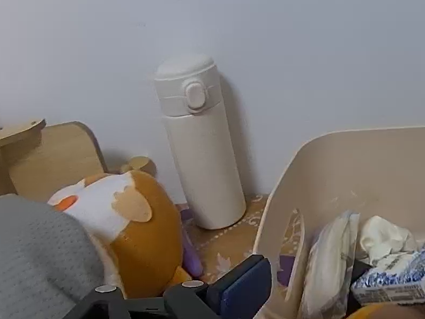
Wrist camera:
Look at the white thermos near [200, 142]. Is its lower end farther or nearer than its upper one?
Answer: Farther
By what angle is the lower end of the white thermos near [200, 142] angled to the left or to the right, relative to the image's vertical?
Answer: 14° right
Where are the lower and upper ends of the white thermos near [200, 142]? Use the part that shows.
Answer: [225, 228] and [181, 55]
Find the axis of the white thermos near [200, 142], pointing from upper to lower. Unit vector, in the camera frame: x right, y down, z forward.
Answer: (0.23, 0.86, 0.46)
